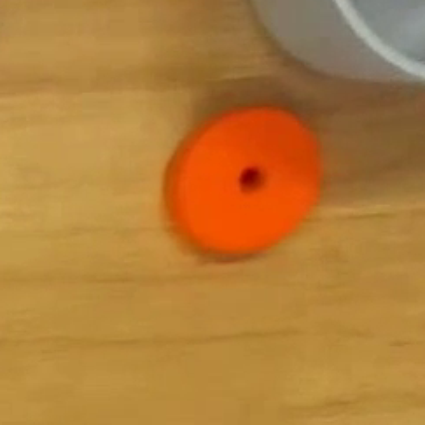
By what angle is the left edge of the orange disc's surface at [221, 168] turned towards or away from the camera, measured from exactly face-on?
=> 21 degrees towards the camera
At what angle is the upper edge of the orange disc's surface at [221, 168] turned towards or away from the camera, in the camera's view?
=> 0 degrees
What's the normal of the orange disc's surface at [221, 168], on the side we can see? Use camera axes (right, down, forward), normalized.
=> x=0.36, y=0.02, z=-0.93
